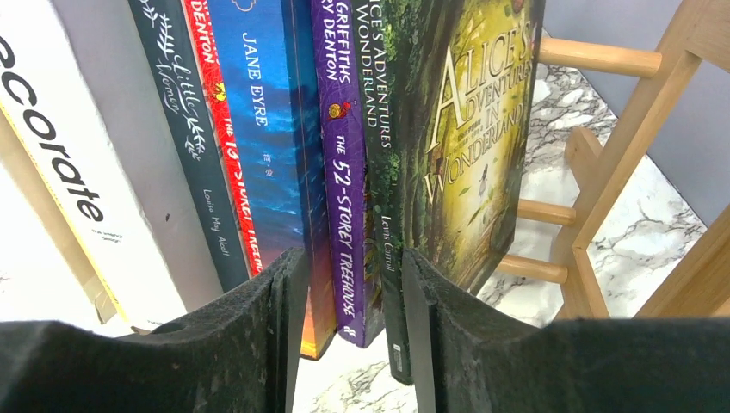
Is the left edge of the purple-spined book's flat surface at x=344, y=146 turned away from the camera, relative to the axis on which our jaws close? Yes.
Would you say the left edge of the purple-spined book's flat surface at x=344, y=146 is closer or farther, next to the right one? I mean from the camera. Farther.
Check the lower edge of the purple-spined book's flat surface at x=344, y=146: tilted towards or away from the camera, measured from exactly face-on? Away from the camera.
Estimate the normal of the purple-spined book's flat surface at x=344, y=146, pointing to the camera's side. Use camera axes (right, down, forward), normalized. [-0.40, 0.55, -0.74]
